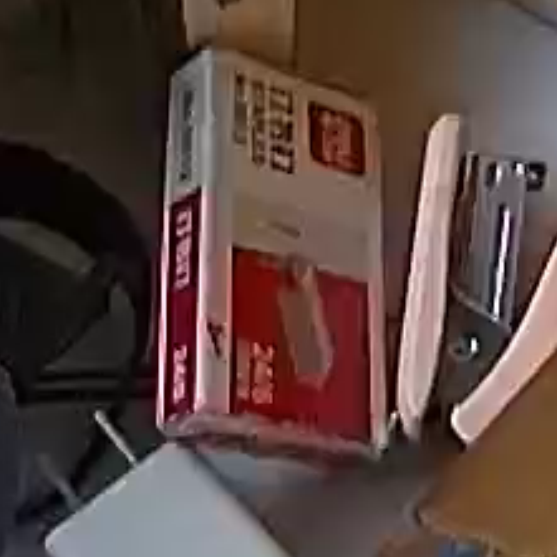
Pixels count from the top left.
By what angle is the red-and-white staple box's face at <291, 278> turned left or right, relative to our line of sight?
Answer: Right by 39 deg.
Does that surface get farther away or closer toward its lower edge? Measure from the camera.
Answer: Closer.
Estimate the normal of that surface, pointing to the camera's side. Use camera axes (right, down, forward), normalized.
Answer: (0.59, -0.29, -0.75)
